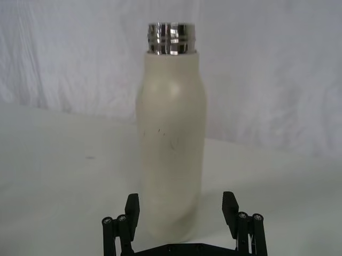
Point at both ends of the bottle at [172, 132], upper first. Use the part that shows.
[174, 23] and [169, 242]
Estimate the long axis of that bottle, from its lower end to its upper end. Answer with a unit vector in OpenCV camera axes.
[0.02, -0.95, -0.33]
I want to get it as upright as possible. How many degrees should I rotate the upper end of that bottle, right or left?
turn it left by 2°
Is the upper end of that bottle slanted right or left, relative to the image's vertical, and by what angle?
right by 1°
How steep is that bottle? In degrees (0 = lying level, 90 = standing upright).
84°
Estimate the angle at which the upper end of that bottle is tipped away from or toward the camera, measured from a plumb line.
away by 6°
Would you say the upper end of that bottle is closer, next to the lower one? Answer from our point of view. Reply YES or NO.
YES
